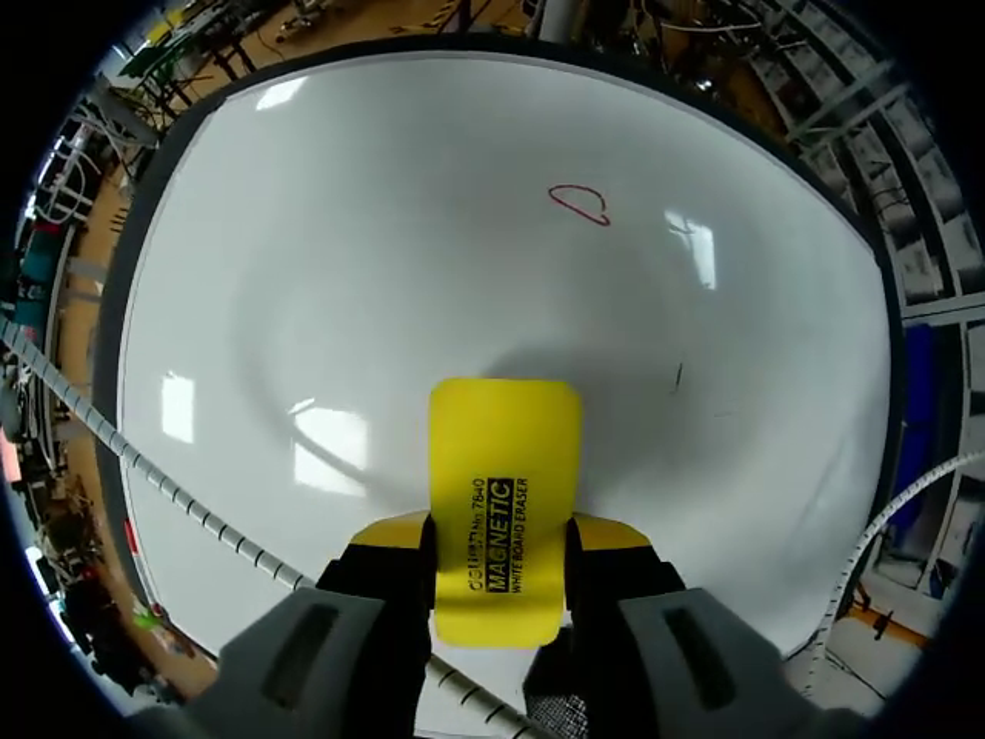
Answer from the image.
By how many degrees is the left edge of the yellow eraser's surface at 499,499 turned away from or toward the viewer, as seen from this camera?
Toward by 3°

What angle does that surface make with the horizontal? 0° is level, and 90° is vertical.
6°

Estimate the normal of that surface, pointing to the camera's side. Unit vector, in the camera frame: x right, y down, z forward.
[0.03, -0.15, -0.99]

